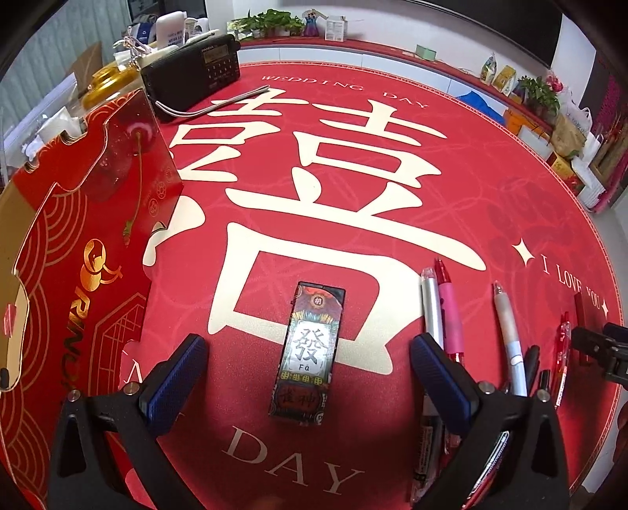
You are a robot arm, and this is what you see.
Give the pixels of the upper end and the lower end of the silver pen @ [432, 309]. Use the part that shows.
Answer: [425, 268] and [437, 349]
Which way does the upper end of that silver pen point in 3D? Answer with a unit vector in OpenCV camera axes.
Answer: (0.07, -0.82, 0.57)
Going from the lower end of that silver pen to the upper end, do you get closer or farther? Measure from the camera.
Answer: farther
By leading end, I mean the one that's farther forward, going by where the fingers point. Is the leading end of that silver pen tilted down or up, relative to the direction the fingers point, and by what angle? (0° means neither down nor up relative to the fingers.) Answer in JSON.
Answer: {"direction": "up", "degrees": 43}
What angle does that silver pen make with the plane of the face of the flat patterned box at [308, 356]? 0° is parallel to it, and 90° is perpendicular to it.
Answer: 5 degrees
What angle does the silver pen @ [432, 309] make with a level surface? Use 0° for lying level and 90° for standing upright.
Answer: 4 degrees
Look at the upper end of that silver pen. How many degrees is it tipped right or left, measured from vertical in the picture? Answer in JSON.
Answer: {"direction": "left", "degrees": 8}
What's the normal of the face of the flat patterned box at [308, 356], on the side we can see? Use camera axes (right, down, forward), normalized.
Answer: (0.03, -0.49, -0.87)
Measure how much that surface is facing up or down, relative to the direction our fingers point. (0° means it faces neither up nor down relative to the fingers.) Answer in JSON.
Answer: {"direction": "up", "degrees": 42}
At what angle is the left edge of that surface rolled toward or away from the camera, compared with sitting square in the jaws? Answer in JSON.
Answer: {"direction": "away", "degrees": 1}
